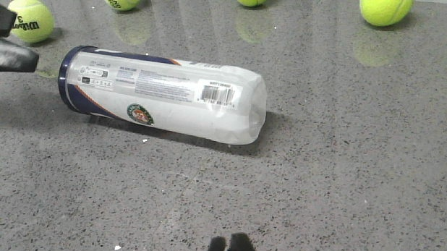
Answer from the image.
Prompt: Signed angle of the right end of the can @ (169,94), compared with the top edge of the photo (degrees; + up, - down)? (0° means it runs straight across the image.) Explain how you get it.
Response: Ends: right (266,114); left (59,71)
Result: -12

